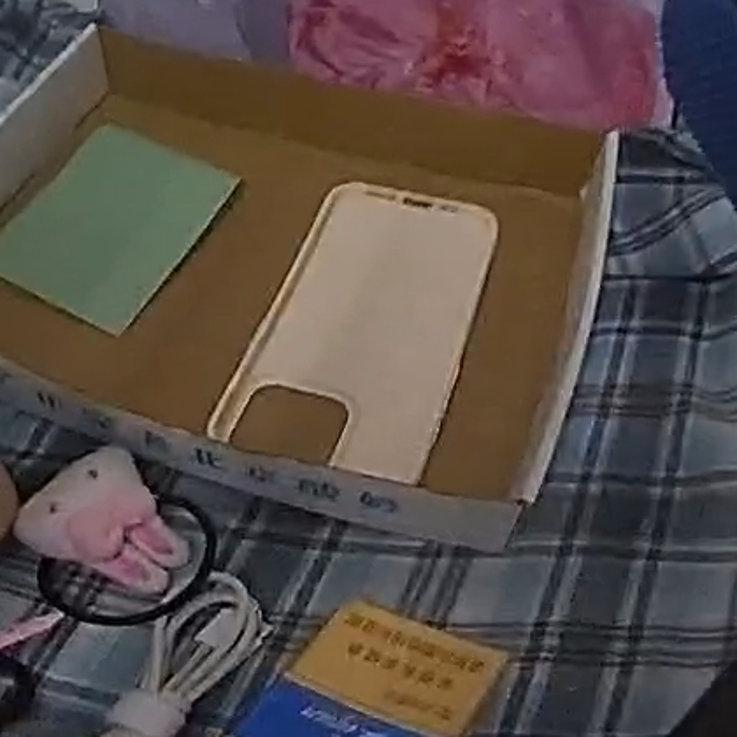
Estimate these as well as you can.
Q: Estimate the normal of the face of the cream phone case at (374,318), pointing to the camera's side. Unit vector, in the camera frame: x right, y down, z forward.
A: (0.06, -0.55, -0.83)
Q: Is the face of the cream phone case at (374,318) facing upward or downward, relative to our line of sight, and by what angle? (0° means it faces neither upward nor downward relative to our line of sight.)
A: 36 degrees upward
